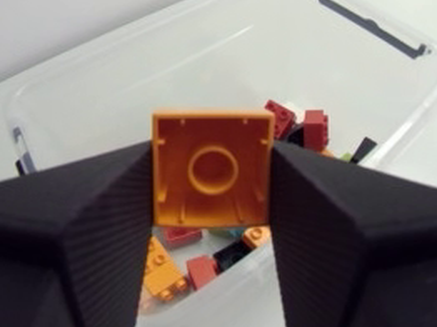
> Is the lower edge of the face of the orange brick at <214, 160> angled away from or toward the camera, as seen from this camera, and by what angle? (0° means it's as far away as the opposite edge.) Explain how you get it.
Normal (right, down, forward): [0.03, 0.25, -0.97]
Result: 14 degrees away from the camera
